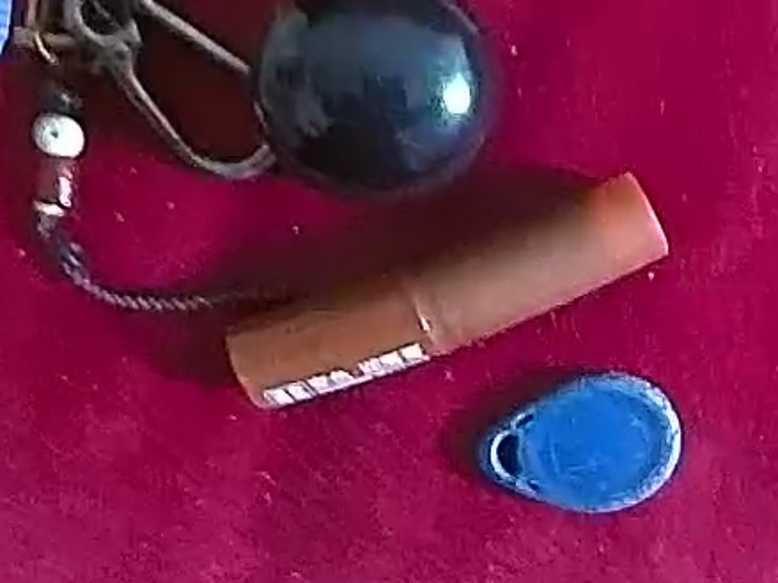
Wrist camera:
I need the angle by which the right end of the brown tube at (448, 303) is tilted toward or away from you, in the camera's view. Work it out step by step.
Ends: right (655, 215); left (235, 374)
Axis, left to right (right, down, forward): [0.92, -0.37, -0.10]
Result: Toward me by 3 deg.
